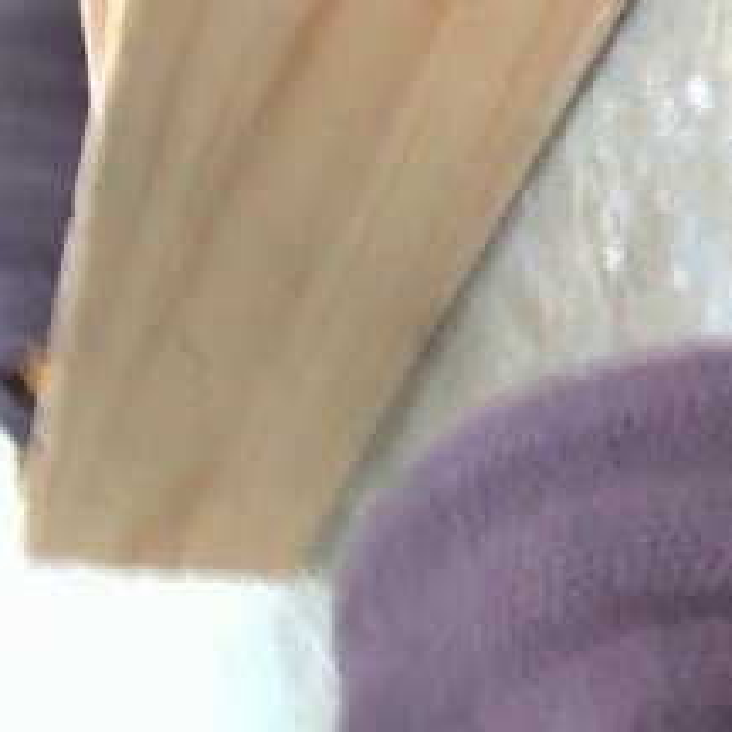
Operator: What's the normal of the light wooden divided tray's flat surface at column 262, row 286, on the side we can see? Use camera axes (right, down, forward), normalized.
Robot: [0.08, 0.84, -0.54]
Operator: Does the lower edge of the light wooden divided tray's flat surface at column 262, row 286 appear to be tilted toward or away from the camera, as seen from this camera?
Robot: away
